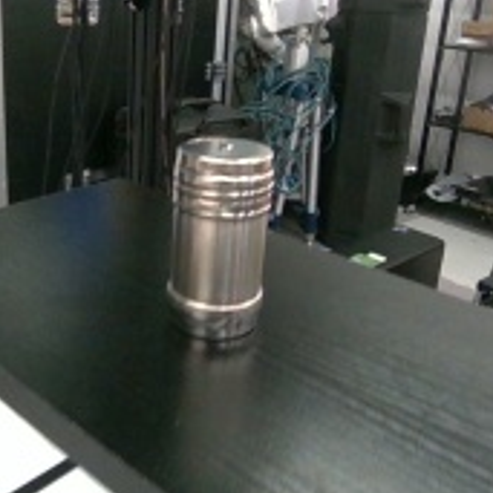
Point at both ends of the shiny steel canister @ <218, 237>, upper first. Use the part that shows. <229, 138> and <208, 338>
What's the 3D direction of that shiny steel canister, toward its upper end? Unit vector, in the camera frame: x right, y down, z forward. x=0.11, y=-0.93, z=-0.36
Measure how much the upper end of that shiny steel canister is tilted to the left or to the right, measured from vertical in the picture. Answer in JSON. {"direction": "right", "degrees": 6}
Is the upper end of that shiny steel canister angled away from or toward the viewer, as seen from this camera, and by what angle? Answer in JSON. {"direction": "toward", "degrees": 21}
